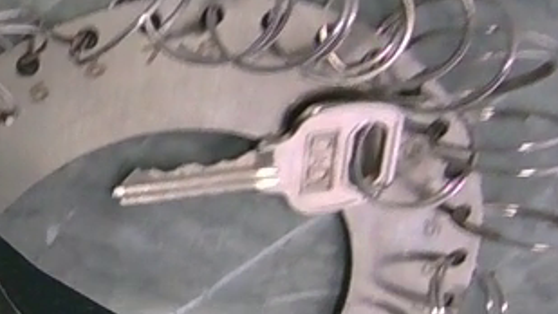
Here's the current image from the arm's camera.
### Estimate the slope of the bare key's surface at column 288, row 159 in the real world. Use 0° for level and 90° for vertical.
3°.

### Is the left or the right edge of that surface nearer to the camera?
Left.

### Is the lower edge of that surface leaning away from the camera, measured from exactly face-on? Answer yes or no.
Yes.

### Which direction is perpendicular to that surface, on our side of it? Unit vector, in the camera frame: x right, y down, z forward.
(0.42, 0.49, -0.76)

